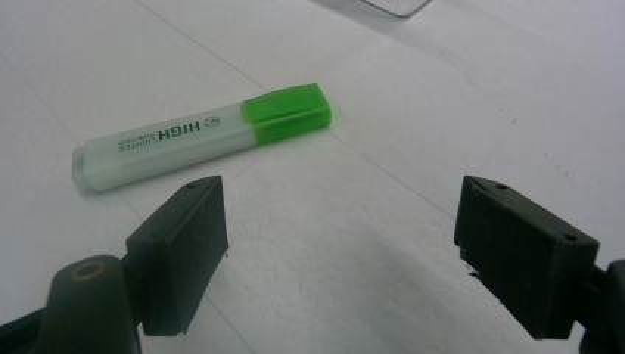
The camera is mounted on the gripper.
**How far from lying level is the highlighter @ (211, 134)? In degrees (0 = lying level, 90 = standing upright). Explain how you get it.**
Ends: right (328, 101); left (70, 175)
Axis, left to right (right, down, forward): (0.94, -0.30, 0.17)
Up: (-0.02, -0.52, -0.85)
Result: 0 degrees.

